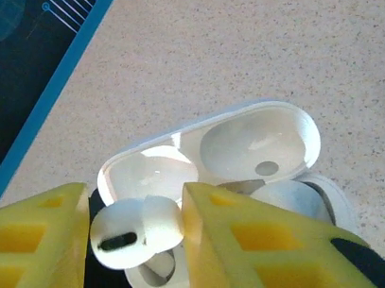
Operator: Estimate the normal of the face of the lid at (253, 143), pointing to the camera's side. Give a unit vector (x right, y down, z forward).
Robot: (-0.19, 0.40, -0.90)
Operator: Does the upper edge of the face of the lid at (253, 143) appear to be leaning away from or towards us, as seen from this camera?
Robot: Towards.
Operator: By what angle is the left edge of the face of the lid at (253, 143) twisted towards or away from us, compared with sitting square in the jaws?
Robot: Away by 19°.
